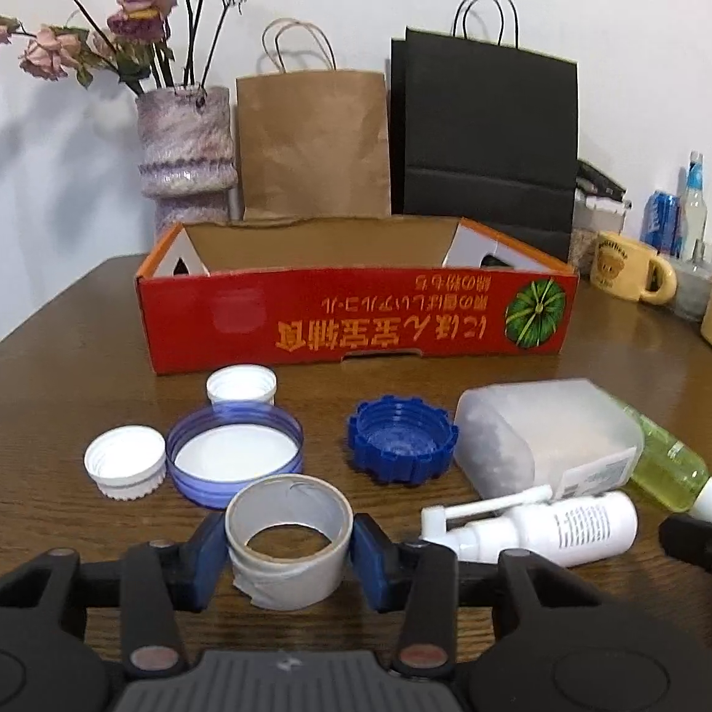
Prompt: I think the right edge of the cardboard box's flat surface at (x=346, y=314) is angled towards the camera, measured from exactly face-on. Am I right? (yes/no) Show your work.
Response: Normal (right, down, forward): [0.22, 0.48, -0.85]
Result: No.

